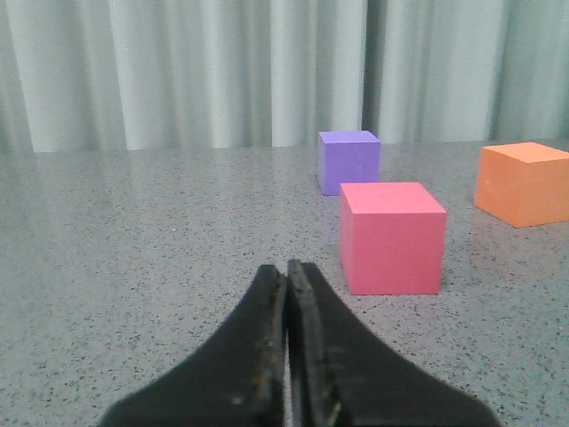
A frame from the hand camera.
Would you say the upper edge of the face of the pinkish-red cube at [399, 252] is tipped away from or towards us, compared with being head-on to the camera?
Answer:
towards us
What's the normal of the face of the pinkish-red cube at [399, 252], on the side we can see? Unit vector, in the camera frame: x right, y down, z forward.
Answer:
x=0.00, y=0.39, z=-0.92
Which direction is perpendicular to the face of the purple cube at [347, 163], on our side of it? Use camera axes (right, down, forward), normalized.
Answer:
x=0.08, y=0.40, z=-0.91
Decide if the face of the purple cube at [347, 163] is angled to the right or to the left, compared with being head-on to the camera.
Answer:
to the right
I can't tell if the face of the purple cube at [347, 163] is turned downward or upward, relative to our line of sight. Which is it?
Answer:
downward
